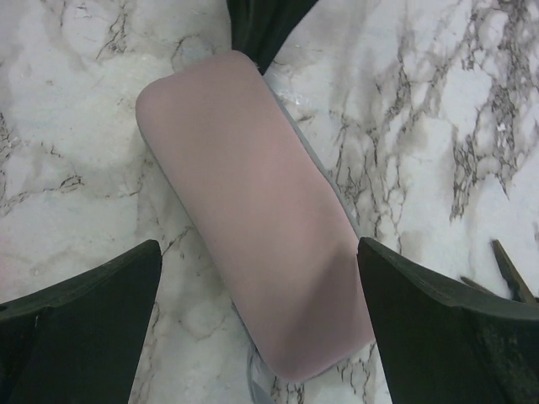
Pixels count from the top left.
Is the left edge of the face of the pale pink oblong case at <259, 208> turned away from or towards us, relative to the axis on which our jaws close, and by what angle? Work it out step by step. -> Normal (right, down, forward): x=0.08, y=-0.13, z=-0.99
Line between the fingertips: x=1.00, y=-0.01, z=-0.01
Result: Towards us by 5 degrees.
